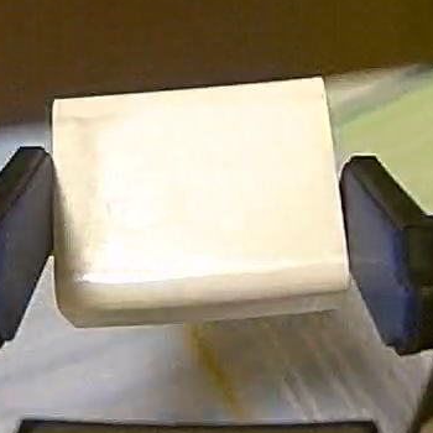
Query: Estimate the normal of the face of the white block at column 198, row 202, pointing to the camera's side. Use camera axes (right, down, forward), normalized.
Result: [-0.04, -0.25, -0.97]
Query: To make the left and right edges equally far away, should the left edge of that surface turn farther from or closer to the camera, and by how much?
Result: turn it closer to the camera by 3°
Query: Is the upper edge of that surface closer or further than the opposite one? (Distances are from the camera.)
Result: further
